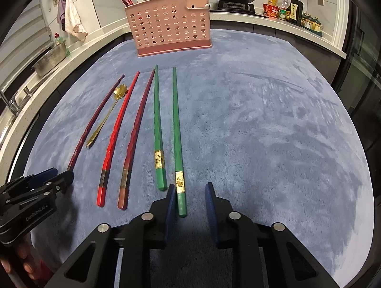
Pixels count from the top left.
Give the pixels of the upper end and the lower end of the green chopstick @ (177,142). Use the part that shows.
(174,67) and (182,217)
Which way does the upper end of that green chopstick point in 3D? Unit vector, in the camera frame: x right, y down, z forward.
[-0.09, -0.82, 0.56]
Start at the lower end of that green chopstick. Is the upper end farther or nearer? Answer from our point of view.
farther
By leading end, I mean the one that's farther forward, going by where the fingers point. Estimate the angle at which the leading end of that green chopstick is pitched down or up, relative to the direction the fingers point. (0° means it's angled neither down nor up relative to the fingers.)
up by 44°
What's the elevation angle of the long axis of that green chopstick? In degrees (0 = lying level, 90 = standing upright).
1°
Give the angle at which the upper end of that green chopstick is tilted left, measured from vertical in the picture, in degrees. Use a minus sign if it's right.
3
